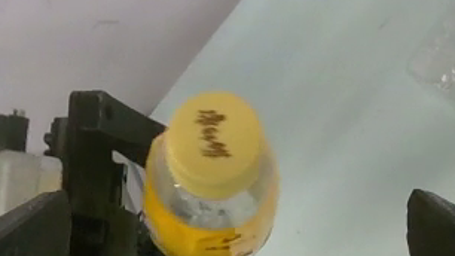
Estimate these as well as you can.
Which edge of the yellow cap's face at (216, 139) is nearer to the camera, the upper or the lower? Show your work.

Normal (right, down, forward): (-0.08, -0.31, -0.95)
Result: The lower edge.

